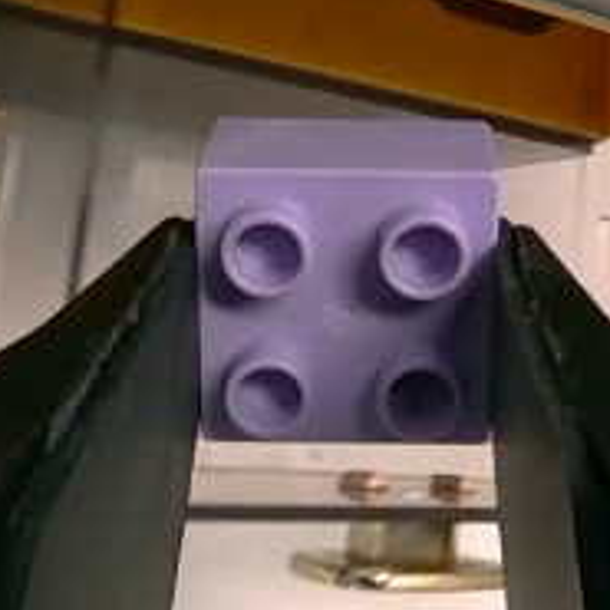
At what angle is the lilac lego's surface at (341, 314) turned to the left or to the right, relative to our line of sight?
left by 1°
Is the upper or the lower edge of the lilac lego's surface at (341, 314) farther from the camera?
lower
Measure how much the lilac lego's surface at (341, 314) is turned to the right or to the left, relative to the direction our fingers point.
right by 2°
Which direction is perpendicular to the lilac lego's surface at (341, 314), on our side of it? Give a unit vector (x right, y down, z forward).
(-0.05, 0.31, -0.95)
